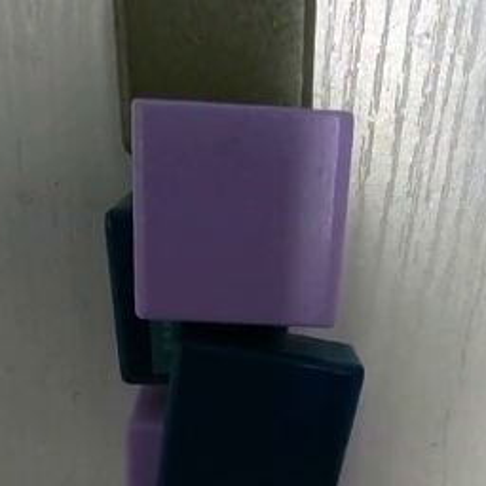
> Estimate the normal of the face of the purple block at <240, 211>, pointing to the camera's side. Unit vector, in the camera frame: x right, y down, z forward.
x=-0.04, y=0.09, z=-0.99
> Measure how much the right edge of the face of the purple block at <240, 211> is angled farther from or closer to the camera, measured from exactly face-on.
closer to the camera by 3 degrees
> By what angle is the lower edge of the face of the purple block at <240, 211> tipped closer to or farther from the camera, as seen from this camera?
farther from the camera by 3 degrees
